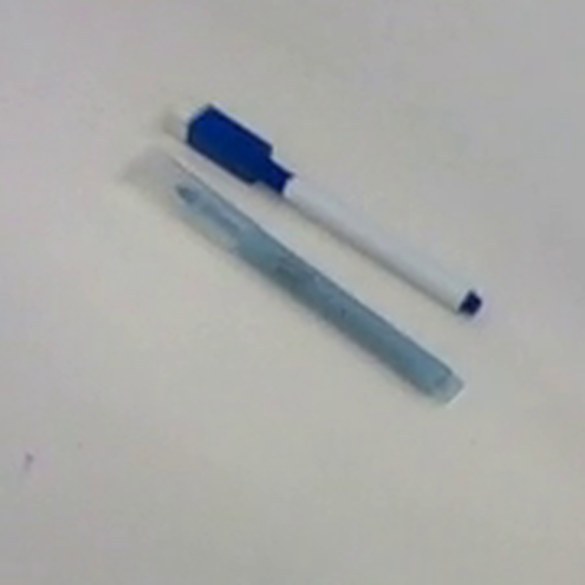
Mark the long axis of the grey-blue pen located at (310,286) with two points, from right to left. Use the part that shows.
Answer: (456,395) and (140,161)
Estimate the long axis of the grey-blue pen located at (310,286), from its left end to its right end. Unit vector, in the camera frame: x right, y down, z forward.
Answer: (0.73, 0.58, -0.35)
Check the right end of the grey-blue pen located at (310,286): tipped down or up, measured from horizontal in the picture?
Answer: down
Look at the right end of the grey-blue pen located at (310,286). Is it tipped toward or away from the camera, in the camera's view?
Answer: toward
